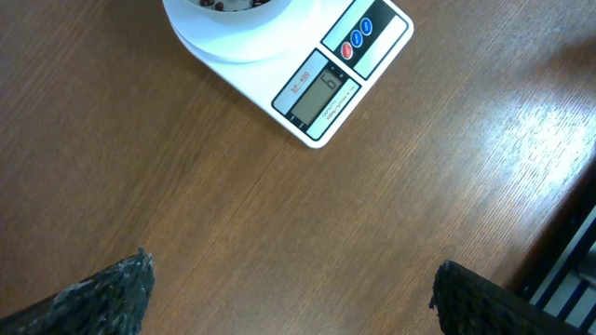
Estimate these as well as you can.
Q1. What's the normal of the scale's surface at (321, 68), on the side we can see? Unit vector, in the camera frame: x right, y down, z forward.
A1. x=0.05, y=0.03, z=-1.00

